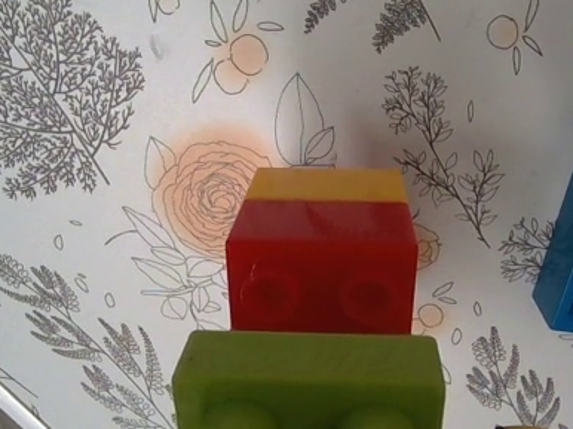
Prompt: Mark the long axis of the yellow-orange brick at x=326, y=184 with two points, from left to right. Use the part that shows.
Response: x=245, y=183 and x=406, y=186

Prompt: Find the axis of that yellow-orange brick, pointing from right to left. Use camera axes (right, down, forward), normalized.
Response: [-1.00, -0.02, 0.00]

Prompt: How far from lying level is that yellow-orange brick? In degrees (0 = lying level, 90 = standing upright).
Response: 5°

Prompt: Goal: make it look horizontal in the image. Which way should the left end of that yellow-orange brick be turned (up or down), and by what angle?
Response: turn it down by 1°

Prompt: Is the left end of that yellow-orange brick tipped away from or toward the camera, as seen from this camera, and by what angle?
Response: toward the camera by 4°

